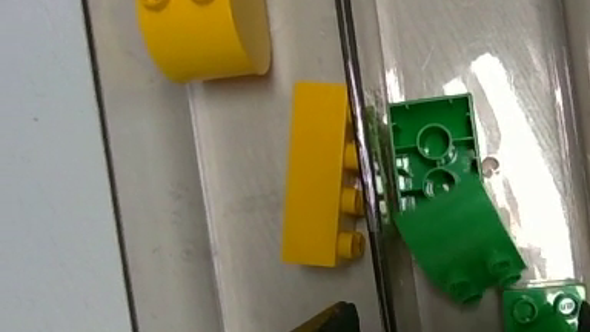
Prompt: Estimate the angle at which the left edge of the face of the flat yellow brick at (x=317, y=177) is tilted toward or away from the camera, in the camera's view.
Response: 16 degrees away from the camera

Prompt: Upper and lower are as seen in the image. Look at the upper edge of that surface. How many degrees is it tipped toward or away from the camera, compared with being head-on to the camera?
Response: 5 degrees away from the camera

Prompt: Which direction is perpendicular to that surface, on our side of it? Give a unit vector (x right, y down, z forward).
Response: [-0.31, -0.10, -0.95]

